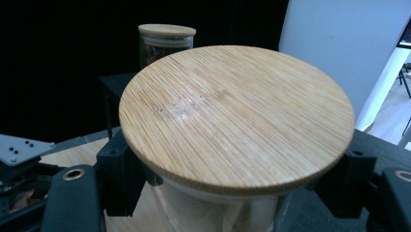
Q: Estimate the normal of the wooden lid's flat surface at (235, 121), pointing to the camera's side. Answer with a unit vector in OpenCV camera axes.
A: [-0.01, -0.75, -0.67]
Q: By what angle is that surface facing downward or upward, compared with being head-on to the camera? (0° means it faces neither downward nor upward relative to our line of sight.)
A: 47 degrees up
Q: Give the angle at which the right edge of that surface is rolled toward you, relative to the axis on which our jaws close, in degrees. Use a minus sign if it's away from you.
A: 1
